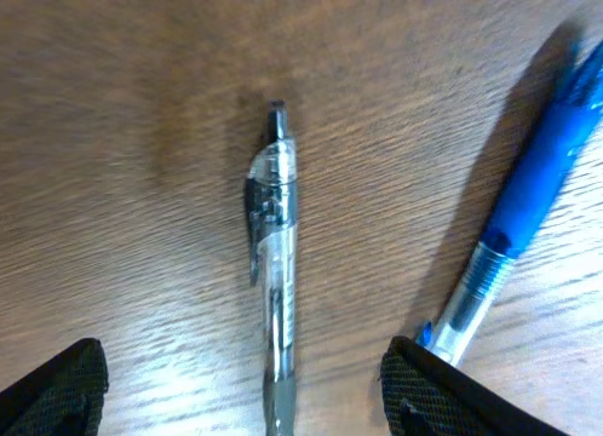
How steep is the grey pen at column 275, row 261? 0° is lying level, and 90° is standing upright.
1°
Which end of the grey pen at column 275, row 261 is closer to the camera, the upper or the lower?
the upper end
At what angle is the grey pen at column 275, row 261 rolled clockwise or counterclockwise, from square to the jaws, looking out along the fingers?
4° counterclockwise
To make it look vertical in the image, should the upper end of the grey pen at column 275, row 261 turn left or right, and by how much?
turn it 2° right
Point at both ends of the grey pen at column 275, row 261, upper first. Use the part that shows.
column 270, row 101 and column 281, row 435
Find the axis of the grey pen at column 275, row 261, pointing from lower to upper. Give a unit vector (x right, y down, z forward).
[0.00, -0.90, -0.44]
